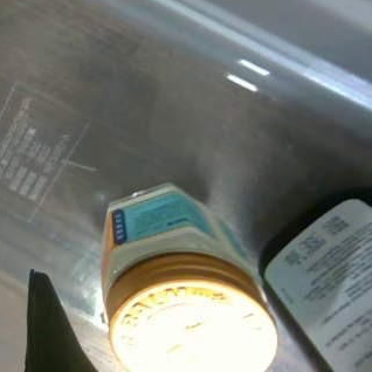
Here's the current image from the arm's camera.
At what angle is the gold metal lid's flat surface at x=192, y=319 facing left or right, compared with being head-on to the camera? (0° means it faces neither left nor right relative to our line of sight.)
Right by 17°.
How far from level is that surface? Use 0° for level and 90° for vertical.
8°.
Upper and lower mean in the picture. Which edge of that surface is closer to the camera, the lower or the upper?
The upper edge.
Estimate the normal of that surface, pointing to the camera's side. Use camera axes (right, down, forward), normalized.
[0.27, 0.30, -0.91]
